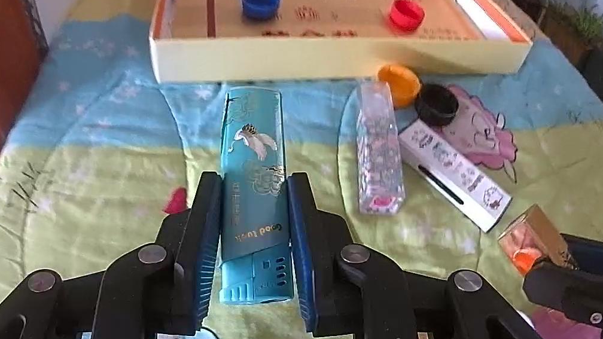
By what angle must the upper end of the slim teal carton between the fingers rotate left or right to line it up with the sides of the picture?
Turn it right by 2 deg.
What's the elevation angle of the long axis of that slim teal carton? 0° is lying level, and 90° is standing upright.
10 deg.
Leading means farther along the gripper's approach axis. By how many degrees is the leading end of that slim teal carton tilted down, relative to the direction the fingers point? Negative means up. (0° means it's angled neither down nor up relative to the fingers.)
-37
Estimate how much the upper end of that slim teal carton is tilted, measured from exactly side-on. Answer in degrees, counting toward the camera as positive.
-22
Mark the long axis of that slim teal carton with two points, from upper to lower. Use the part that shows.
<250, 87> and <258, 303>
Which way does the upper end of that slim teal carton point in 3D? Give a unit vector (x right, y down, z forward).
[-0.10, -0.91, 0.41]
